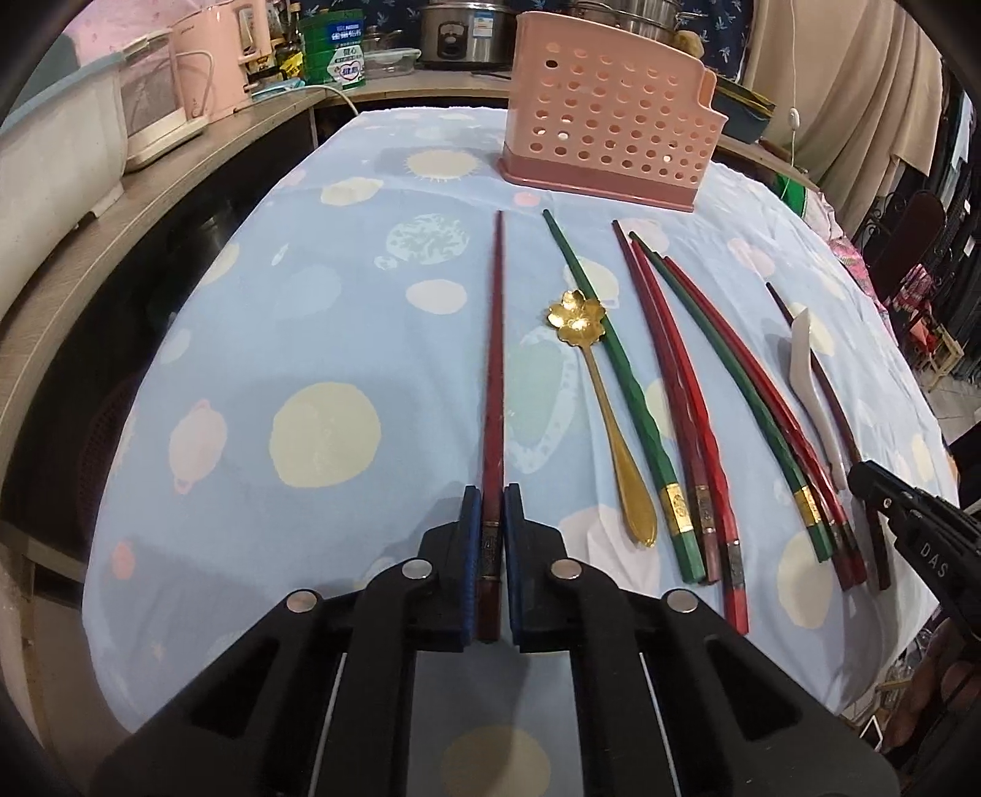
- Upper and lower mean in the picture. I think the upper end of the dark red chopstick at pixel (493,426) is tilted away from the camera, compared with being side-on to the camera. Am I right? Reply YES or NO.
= YES
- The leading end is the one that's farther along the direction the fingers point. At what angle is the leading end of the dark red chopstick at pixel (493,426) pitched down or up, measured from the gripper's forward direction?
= up by 39°
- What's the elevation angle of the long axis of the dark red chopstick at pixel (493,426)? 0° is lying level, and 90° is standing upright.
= 3°
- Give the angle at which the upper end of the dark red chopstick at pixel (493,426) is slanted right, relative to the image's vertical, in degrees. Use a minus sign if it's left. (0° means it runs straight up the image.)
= 1
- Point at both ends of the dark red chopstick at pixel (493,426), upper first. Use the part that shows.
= (499,210) and (488,641)
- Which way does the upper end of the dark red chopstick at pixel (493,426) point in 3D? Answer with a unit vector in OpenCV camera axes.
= x=0.03, y=-0.81, z=0.58
